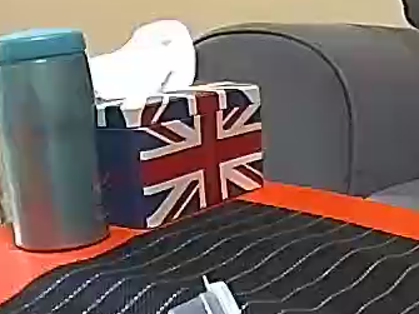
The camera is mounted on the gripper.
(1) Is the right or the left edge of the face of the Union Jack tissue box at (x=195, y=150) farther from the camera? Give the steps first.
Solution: Normal (right, down, forward): x=0.83, y=0.09, z=-0.56
Result: right
